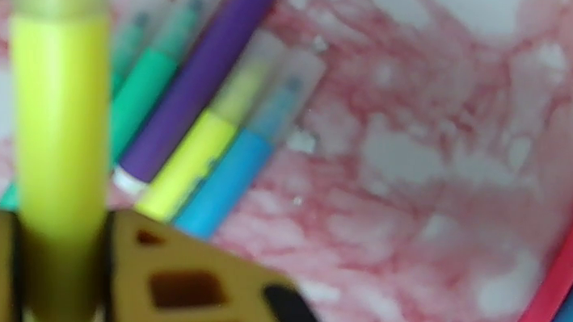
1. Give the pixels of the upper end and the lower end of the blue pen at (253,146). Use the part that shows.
(311,52) and (188,235)
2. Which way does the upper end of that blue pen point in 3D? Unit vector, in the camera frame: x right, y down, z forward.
(0.54, -0.84, 0.03)
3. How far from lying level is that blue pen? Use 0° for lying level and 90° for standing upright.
3°
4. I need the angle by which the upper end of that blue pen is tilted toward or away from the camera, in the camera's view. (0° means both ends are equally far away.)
1° away
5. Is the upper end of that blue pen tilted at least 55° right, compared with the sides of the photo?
No
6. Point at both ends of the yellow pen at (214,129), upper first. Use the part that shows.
(273,34) and (150,219)
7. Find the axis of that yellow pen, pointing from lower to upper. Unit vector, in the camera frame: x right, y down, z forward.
(0.53, -0.85, 0.02)
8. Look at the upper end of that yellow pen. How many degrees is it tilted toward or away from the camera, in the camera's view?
0°
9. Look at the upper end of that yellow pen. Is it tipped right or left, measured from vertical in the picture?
Right
